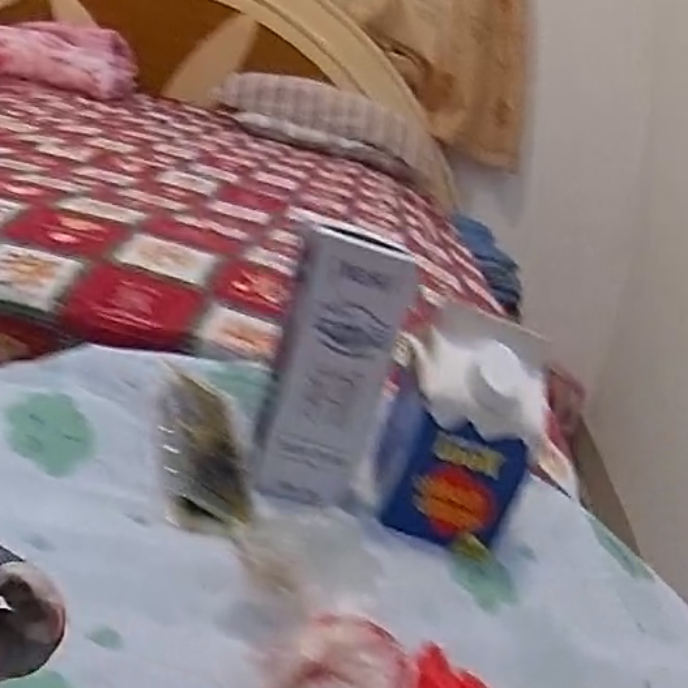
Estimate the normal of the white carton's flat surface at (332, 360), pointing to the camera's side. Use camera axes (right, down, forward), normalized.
x=0.19, y=0.34, z=-0.92
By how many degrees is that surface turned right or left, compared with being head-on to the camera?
11 degrees right
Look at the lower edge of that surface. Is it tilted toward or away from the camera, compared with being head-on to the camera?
away from the camera
